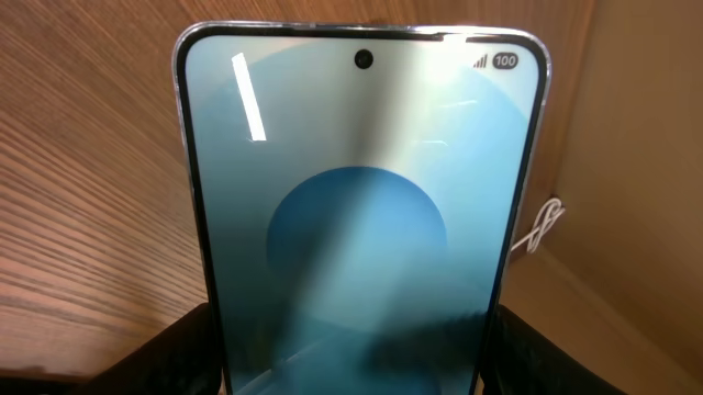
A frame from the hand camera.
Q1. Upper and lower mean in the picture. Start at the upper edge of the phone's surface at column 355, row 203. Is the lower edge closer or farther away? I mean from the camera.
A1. Farther away

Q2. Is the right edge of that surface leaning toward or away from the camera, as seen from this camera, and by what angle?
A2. 0 degrees

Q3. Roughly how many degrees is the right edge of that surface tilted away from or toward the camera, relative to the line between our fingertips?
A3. 0 degrees

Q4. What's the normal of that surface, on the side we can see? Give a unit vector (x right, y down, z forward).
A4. x=0.00, y=0.35, z=-0.94

